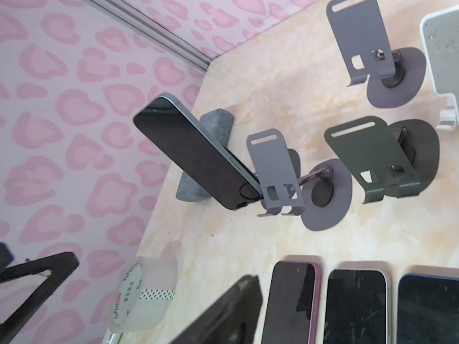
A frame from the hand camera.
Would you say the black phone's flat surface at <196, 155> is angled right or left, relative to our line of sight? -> Left.
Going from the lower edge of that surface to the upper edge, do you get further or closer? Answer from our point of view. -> Closer.
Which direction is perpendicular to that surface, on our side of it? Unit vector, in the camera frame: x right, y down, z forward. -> x=-0.51, y=0.64, z=-0.57
